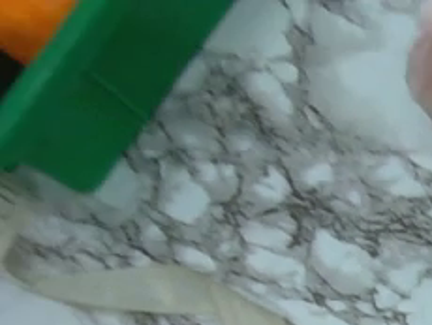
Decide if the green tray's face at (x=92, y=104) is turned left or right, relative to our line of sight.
Right.
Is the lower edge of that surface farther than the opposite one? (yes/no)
Yes.
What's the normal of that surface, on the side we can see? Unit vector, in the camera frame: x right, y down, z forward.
[0.69, 0.46, -0.56]
